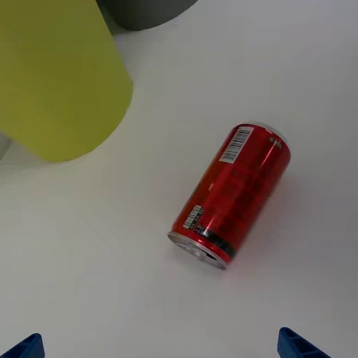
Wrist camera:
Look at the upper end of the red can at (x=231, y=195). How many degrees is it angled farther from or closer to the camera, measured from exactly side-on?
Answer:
Farther by 23 deg.
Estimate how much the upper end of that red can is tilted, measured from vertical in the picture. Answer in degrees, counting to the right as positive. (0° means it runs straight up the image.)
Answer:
31
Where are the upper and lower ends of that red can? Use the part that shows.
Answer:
(x=272, y=128) and (x=194, y=255)
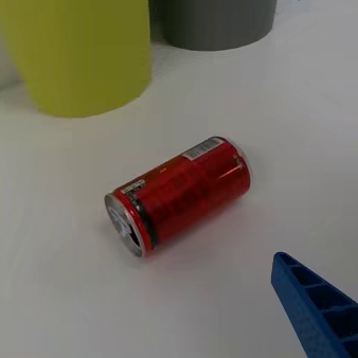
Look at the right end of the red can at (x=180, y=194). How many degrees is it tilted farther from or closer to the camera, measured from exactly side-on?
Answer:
Farther by 24 deg.
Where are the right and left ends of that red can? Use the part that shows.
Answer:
(x=242, y=154) and (x=118, y=232)
